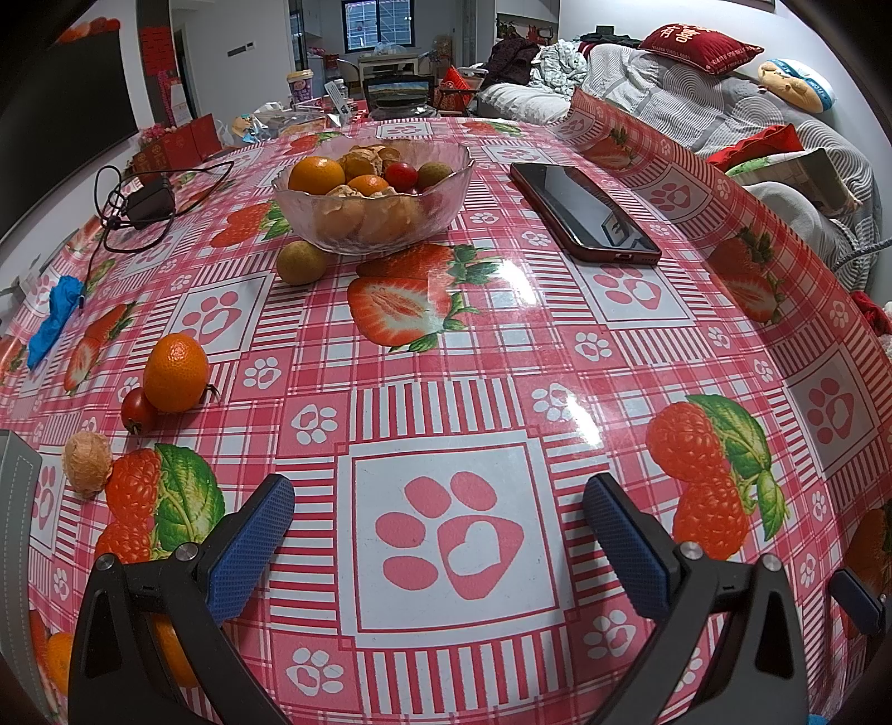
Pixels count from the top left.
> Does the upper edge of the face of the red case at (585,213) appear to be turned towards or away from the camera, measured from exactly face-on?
Away
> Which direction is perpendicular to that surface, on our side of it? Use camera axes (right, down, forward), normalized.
x=0.00, y=-0.61, z=-0.79
